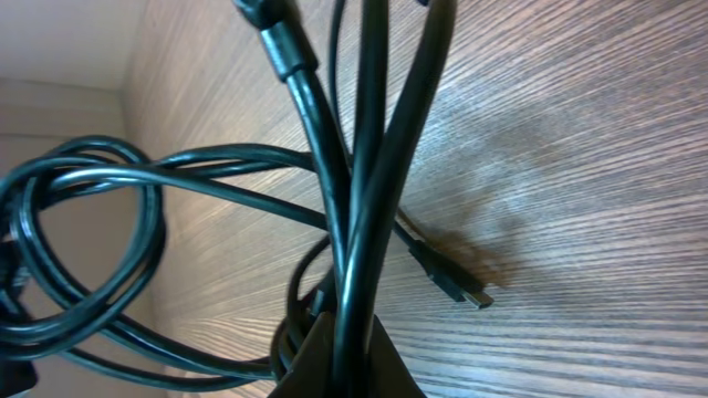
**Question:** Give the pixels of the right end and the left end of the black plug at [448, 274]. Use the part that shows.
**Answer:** [488, 307] and [412, 244]

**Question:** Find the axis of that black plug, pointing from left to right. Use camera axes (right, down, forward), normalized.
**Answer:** x=0.64, y=0.54, z=-0.55

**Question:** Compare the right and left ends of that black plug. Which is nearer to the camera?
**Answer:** the right end

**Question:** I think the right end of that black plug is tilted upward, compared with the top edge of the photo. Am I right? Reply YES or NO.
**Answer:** NO

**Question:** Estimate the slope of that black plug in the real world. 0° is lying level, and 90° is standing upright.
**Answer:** 2 degrees

